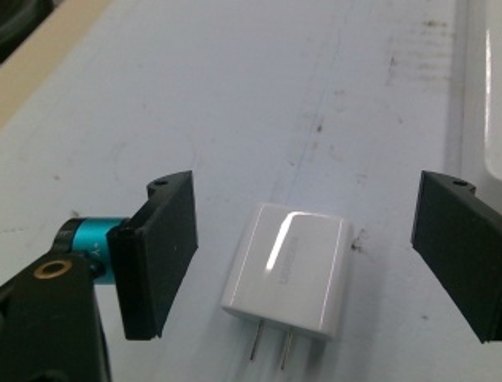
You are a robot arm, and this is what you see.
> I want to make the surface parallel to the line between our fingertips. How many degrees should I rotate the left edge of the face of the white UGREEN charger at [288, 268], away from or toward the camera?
Turn it 5° toward the camera
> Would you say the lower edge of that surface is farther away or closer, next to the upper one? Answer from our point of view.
Closer
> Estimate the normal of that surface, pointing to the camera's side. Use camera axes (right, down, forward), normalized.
x=-0.14, y=-0.49, z=-0.86
